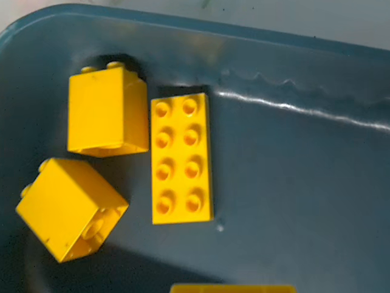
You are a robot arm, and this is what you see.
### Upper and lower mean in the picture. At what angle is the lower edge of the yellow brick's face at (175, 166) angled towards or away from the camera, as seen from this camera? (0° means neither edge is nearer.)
towards by 4°

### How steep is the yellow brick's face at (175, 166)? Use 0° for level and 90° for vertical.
3°

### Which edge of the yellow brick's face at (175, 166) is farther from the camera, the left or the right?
left

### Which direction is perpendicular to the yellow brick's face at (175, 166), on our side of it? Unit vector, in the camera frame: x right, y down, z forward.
x=-0.26, y=-0.10, z=-0.96

